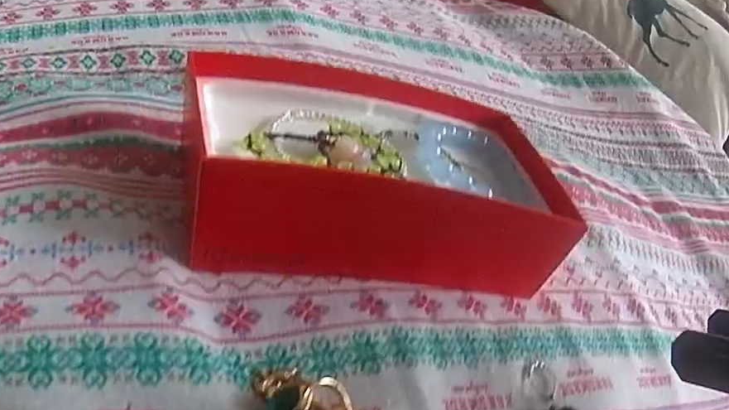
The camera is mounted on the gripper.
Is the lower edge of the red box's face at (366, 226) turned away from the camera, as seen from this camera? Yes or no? Yes
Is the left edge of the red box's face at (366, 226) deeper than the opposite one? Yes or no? No
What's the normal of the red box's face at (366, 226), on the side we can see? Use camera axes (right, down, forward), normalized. (0.25, 0.66, -0.71)
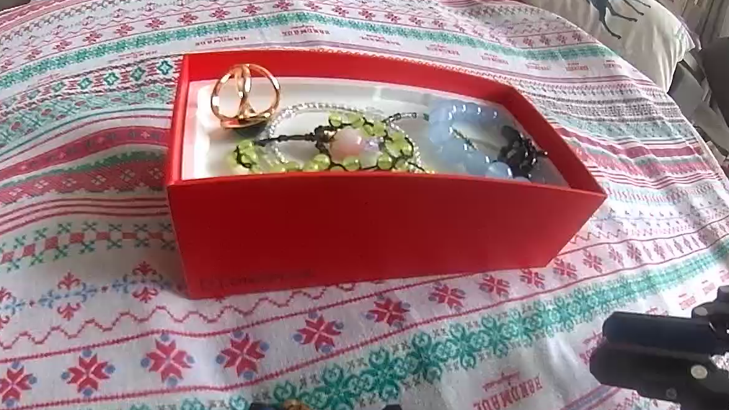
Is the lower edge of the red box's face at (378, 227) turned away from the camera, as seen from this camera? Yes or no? Yes
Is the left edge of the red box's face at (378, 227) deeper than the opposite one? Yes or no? No
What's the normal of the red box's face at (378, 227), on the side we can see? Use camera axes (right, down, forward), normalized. (0.28, 0.69, -0.67)
